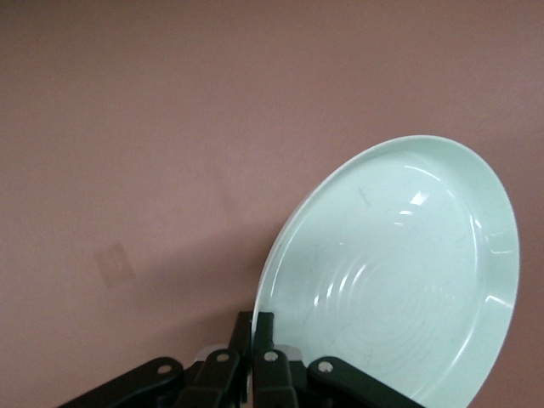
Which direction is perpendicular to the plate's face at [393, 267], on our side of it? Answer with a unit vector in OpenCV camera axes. x=0.28, y=0.17, z=-0.94
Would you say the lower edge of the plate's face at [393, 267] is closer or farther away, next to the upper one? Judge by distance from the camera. farther away
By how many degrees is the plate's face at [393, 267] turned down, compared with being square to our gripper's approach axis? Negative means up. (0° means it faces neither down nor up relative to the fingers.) 6
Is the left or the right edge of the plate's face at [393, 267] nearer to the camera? the left edge
